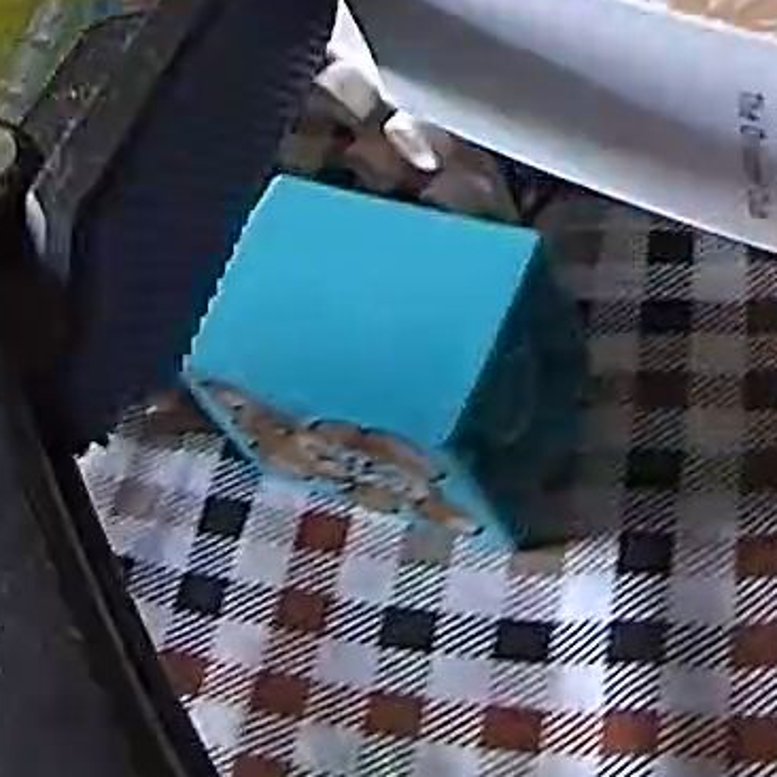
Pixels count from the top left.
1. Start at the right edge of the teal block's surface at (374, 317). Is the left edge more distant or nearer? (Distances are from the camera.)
more distant
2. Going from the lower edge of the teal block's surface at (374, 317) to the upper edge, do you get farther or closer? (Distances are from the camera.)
farther
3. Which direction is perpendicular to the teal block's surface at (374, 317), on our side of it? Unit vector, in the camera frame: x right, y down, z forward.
x=-0.29, y=-0.47, z=-0.83
